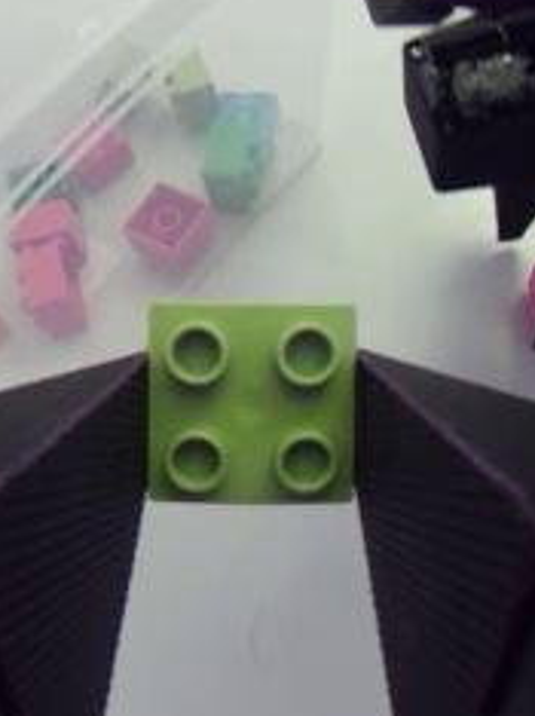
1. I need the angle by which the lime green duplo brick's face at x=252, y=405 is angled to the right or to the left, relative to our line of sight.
0 deg
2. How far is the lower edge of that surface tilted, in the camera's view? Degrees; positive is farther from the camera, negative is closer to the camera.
4
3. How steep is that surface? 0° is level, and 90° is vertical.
24 deg
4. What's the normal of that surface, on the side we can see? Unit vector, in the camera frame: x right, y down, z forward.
x=0.01, y=0.01, z=-1.00
